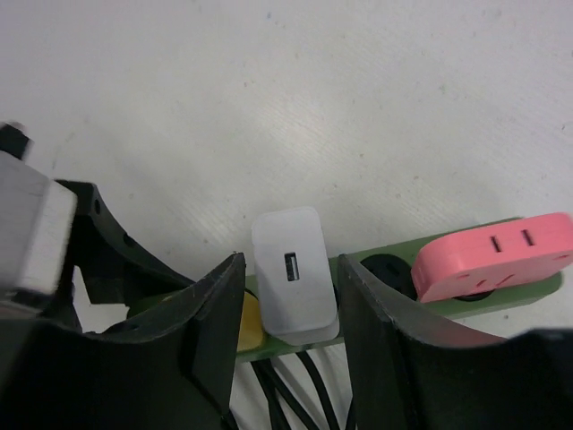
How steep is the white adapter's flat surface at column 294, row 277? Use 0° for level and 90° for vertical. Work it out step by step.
Normal (right, down, forward): (-0.14, -0.23, -0.96)
Up: (-0.25, -0.09, -0.96)
Result: 10°.
